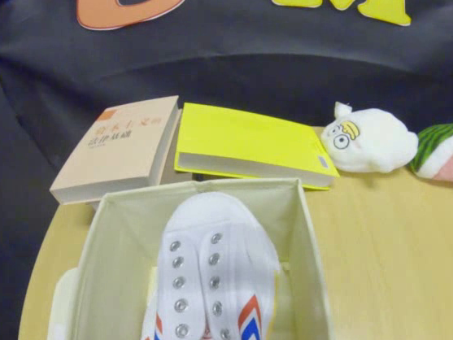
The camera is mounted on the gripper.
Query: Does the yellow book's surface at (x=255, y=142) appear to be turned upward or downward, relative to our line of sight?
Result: Up.
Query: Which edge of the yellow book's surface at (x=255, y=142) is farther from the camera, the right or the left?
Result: Right.
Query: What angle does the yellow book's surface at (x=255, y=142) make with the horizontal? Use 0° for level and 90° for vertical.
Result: 21 degrees.
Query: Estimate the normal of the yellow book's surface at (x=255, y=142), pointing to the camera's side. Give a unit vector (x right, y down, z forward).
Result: [0.28, -0.72, -0.63]
